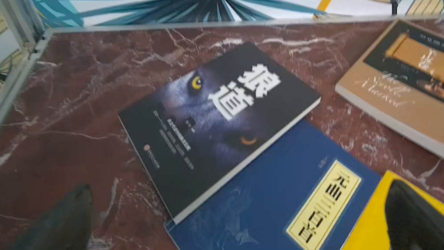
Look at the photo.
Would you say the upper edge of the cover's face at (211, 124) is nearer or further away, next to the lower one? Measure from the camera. further away
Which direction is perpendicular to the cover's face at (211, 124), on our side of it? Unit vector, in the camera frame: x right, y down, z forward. x=-0.08, y=-0.60, z=-0.80
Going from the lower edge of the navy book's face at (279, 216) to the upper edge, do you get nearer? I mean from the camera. no
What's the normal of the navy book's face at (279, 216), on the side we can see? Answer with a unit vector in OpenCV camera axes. x=-0.04, y=-0.58, z=-0.81
